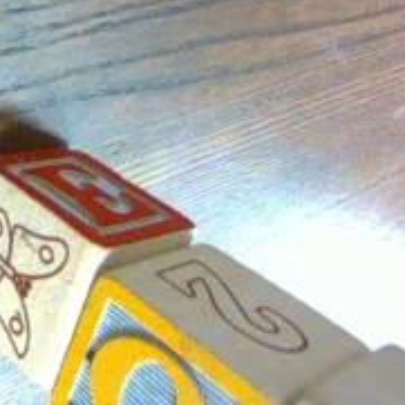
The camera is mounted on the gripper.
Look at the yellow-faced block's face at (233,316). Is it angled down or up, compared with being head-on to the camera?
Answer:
up
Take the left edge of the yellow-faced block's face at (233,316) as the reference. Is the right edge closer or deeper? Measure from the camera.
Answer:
deeper
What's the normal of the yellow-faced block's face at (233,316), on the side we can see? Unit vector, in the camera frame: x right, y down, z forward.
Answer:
(0.28, -0.85, -0.46)
